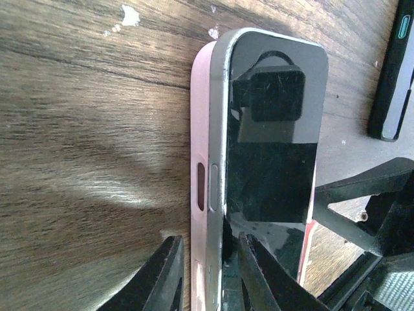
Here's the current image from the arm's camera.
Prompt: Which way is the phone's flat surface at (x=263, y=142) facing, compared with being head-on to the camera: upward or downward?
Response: Down.

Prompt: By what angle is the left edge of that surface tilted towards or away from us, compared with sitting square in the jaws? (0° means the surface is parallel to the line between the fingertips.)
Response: 36° towards.

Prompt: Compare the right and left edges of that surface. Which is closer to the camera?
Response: Left.

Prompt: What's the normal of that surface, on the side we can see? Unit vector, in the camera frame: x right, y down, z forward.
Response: x=0.58, y=0.20, z=-0.79

